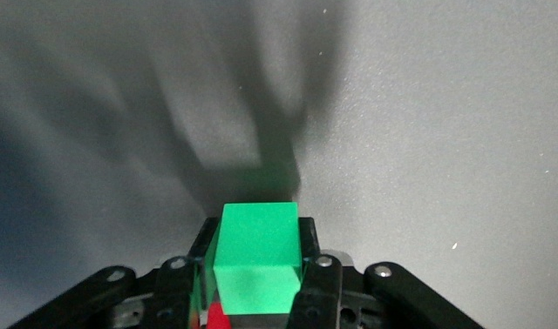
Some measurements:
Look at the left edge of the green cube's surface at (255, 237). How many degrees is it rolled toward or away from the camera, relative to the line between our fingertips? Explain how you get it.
Normal (right, down, forward): [0.03, -0.76, -0.65]
Line between the fingertips: [1.00, -0.02, -0.01]
Result: Toward by 3°.
